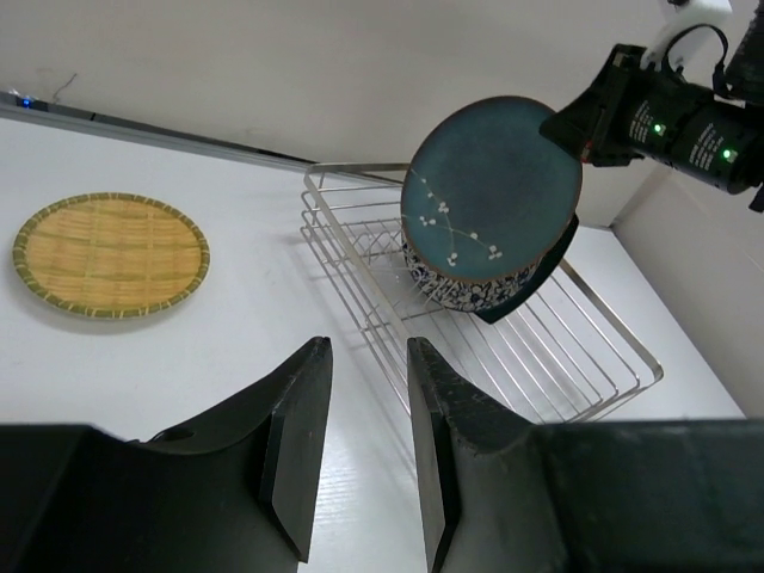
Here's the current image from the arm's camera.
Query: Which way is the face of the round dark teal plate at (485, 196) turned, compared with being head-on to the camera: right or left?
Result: left
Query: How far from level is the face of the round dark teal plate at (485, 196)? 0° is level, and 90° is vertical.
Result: 67°
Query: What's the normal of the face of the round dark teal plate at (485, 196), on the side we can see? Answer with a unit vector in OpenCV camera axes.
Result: (-0.50, 0.01, -0.87)
